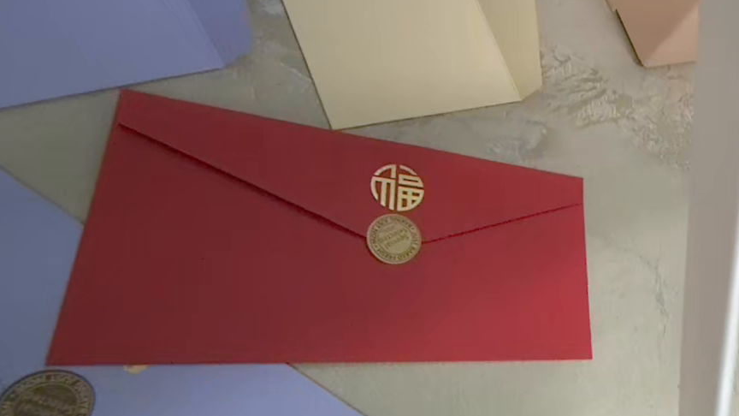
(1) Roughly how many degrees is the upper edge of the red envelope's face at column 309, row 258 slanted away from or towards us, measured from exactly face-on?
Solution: 18 deg away
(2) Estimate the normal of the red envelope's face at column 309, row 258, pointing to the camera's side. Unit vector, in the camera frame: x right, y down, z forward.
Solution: (0.16, -0.38, -0.91)
